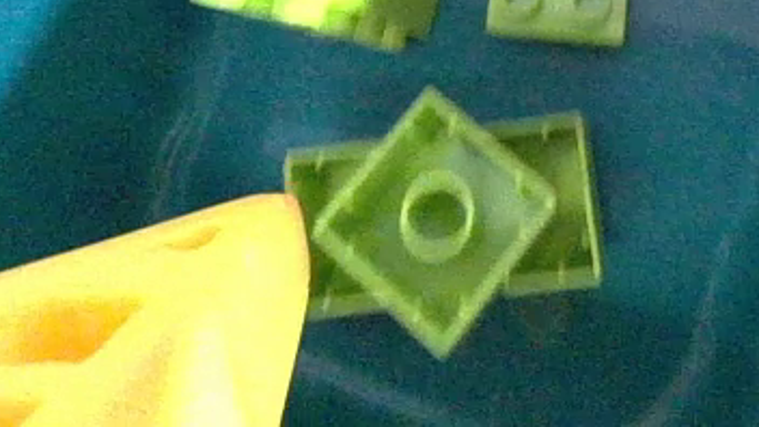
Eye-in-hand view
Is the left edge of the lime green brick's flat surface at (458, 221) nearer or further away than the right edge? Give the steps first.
Normal (right, down, forward): (-0.31, -0.03, -0.95)
Result: Further away
